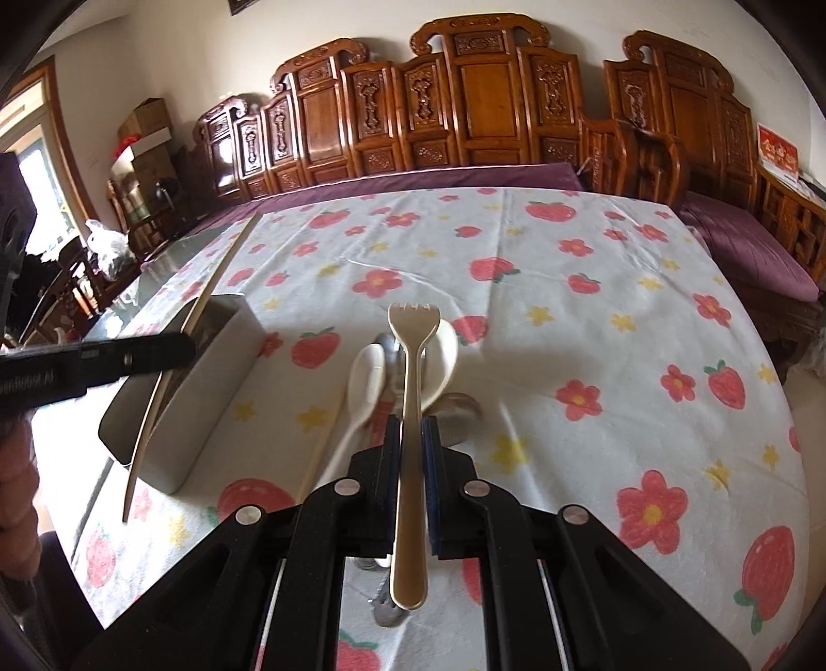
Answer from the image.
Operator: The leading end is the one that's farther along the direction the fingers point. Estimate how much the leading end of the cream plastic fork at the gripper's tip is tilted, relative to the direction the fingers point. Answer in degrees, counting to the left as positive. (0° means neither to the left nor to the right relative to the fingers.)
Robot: -1
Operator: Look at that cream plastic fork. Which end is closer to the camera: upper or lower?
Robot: Lower
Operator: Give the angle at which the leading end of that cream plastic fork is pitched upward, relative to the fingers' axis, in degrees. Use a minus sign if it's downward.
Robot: 27
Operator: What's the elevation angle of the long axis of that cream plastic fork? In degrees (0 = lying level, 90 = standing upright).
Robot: 4°
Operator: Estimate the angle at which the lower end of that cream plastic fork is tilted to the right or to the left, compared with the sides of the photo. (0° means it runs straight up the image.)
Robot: Left by 1°
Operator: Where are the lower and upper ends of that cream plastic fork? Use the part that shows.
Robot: (408, 609) and (415, 304)
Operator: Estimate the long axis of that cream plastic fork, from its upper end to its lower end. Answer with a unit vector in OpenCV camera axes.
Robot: (-0.02, 0.64, -0.77)
